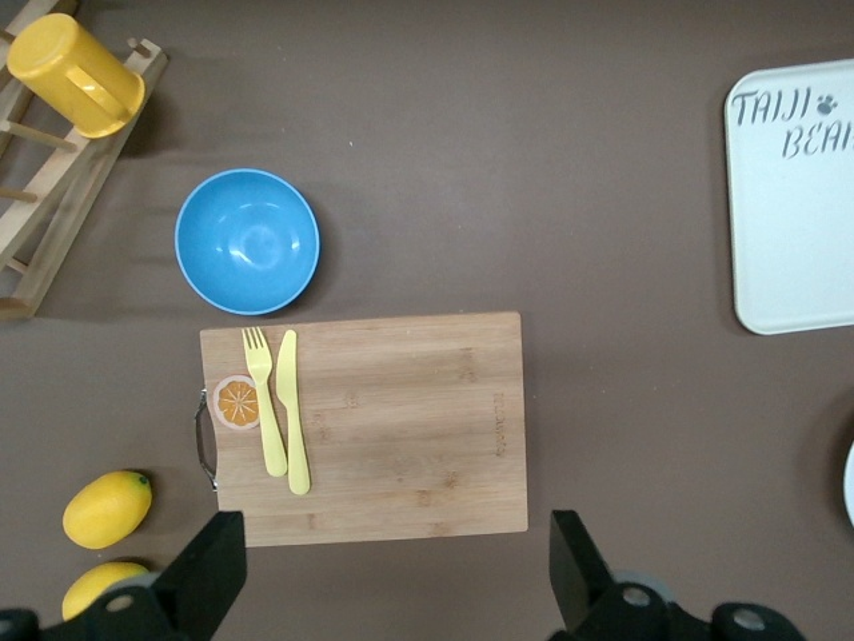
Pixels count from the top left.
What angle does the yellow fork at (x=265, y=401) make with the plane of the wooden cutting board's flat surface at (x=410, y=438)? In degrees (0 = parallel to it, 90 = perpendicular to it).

0 degrees

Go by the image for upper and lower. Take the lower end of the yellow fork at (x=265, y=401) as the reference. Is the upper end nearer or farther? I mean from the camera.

nearer

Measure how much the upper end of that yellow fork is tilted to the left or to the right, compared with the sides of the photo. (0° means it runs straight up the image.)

9 degrees left

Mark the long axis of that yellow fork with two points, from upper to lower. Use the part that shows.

(x=253, y=327) and (x=277, y=476)

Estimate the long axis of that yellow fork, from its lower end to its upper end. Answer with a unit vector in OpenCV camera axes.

[-0.13, -0.99, -0.08]

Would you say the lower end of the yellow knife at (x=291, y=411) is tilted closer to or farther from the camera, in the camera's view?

farther

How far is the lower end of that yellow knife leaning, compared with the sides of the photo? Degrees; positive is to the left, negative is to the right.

-8

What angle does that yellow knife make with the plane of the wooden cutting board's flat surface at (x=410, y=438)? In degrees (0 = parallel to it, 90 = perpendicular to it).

0 degrees

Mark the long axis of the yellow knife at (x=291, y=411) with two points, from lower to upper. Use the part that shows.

(x=302, y=494) and (x=281, y=331)

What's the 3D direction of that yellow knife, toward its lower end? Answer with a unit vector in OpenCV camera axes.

[0.10, 0.99, 0.08]

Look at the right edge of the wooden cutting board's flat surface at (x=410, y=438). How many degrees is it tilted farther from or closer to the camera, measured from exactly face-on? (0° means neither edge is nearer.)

2 degrees closer

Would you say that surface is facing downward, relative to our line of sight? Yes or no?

yes

